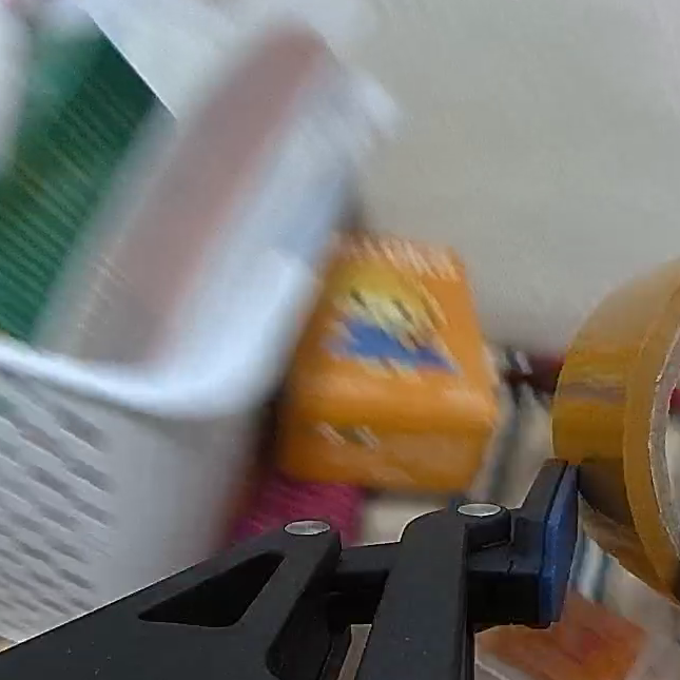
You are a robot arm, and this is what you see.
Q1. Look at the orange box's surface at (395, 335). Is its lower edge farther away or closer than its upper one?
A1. Closer.

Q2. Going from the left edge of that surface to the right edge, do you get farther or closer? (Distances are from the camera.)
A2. Farther.

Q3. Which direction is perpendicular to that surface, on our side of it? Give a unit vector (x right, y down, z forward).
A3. x=0.17, y=-0.74, z=-0.65

